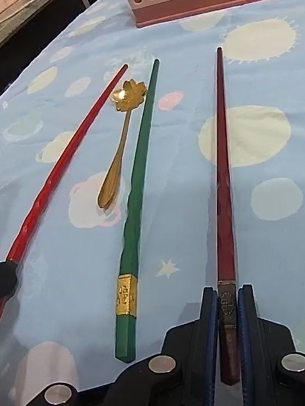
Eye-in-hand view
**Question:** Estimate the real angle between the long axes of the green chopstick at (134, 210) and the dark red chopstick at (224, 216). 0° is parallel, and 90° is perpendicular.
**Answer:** 3 deg

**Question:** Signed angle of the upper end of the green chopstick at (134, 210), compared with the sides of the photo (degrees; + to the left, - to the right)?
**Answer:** -6

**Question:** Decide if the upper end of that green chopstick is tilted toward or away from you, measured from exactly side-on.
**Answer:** away

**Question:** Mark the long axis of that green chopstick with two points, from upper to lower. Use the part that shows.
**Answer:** (157, 59) and (124, 362)

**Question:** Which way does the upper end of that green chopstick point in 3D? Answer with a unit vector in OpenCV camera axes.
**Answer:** [0.06, -0.78, 0.62]

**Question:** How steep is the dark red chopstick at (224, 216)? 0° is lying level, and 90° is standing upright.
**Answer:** 3 deg

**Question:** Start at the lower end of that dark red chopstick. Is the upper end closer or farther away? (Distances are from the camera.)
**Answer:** farther away

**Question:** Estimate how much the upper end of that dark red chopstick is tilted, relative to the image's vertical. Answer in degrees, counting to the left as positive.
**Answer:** 2

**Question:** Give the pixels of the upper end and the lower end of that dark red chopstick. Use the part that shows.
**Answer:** (218, 48) and (230, 384)

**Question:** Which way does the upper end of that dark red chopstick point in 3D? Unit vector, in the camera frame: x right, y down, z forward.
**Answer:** [0.10, -0.78, 0.62]

